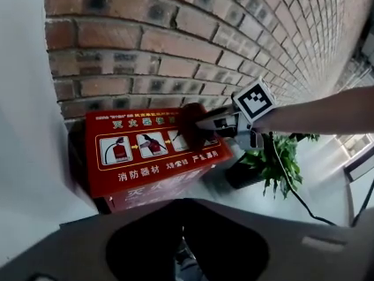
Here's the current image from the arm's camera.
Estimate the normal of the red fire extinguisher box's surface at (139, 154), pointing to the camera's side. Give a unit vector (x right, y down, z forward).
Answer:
x=0.40, y=-0.52, z=-0.75
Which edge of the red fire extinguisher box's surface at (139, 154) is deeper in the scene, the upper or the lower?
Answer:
Upper
